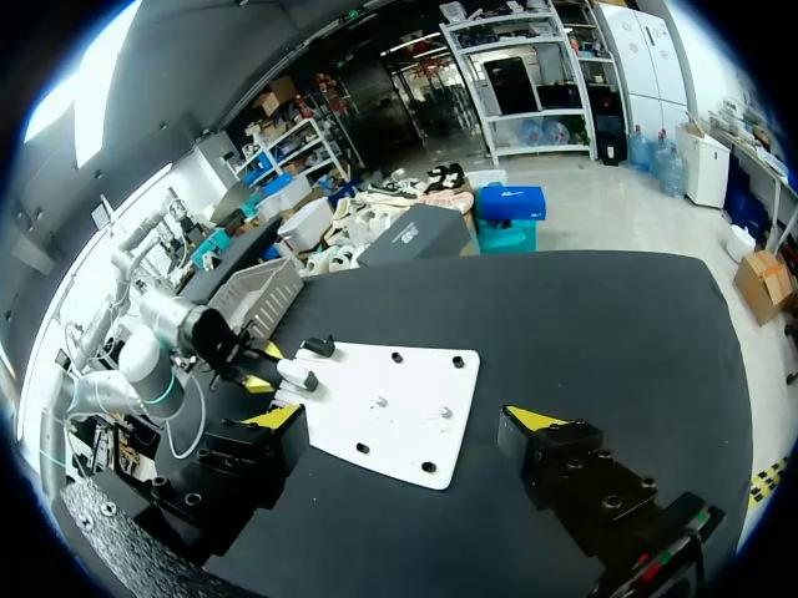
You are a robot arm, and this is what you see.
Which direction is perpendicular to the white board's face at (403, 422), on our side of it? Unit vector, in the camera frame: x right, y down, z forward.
[-0.40, -0.66, -0.63]
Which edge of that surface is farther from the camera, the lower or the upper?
The upper edge.
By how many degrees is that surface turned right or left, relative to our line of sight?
Left by 24 degrees.
